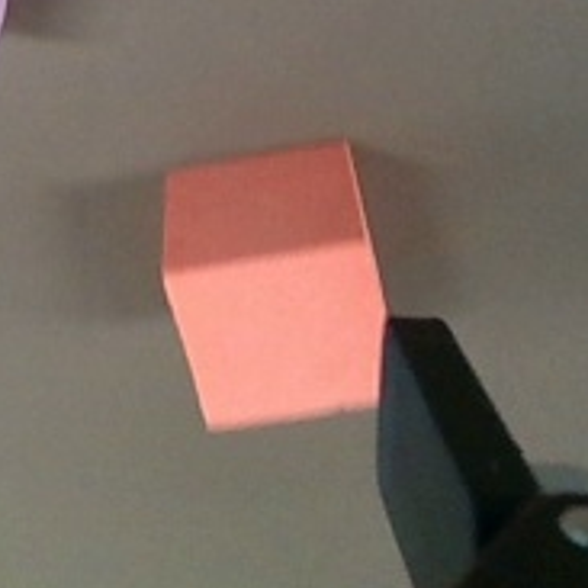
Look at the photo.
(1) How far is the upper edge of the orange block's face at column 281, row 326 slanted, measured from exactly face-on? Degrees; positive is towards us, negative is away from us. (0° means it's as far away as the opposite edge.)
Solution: 38
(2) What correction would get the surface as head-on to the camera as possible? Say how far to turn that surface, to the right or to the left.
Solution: turn it to the left by 6 degrees
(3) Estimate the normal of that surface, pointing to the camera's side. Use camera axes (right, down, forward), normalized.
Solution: x=0.09, y=0.59, z=-0.80
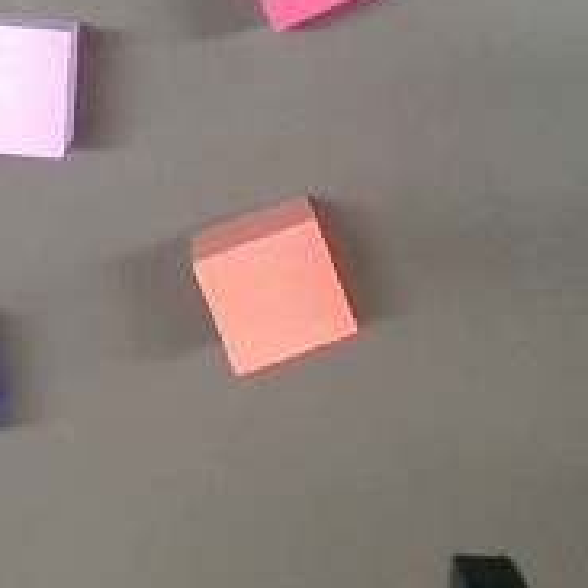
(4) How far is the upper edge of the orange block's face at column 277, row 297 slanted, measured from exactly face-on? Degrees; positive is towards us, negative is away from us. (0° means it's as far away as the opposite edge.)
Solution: 14
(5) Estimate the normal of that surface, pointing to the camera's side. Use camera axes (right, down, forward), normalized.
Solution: x=0.11, y=0.25, z=-0.96
